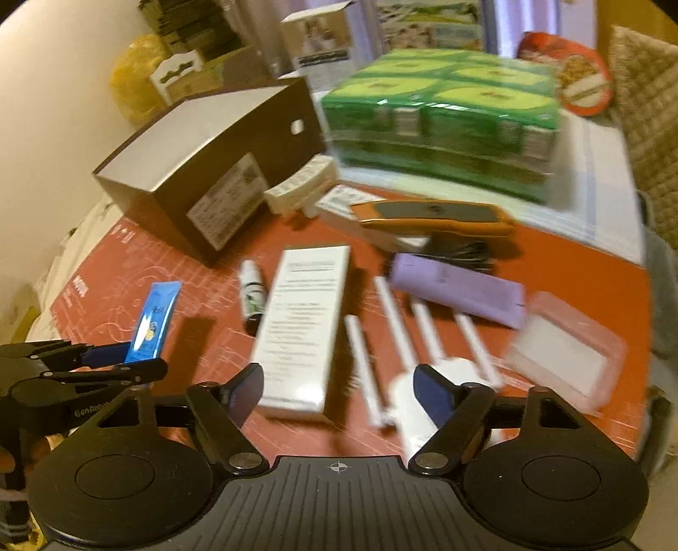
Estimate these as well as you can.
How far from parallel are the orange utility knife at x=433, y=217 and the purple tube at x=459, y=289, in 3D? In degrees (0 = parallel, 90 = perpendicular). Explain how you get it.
Ends: right x=515, y=224; left x=350, y=215
Axis, left to right (right, down, forward): [0.96, 0.06, -0.28]
Other ends: right x=526, y=310; left x=390, y=268
Other axis, left to right: [0.96, 0.27, 0.00]
Result: 20 degrees
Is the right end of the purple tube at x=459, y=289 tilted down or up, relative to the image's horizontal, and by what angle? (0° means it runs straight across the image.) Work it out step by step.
Ends: right x=526, y=310; left x=390, y=268
Result: down by 17 degrees
